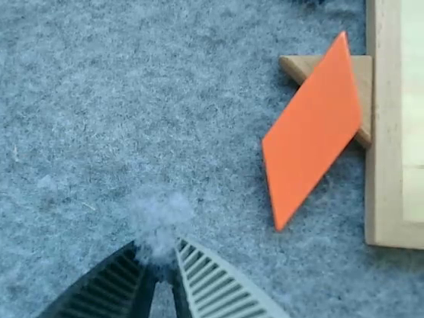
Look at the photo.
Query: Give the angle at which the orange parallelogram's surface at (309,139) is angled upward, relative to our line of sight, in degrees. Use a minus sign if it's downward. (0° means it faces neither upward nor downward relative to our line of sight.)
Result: 8
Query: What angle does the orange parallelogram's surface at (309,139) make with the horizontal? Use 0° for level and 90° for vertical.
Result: 15 degrees
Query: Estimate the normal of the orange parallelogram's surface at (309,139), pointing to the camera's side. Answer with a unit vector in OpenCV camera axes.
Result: x=-0.21, y=-0.09, z=-0.97
